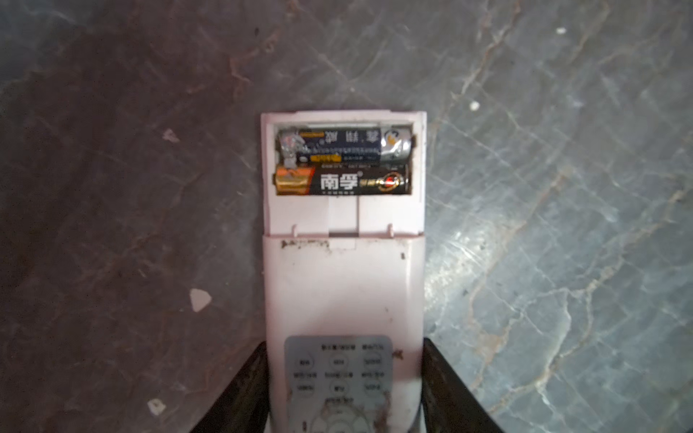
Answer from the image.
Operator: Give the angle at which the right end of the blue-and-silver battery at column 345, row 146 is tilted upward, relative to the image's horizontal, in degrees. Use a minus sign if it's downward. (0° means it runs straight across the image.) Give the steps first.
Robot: Ends: right column 412, row 144; left column 279, row 147
Result: 1
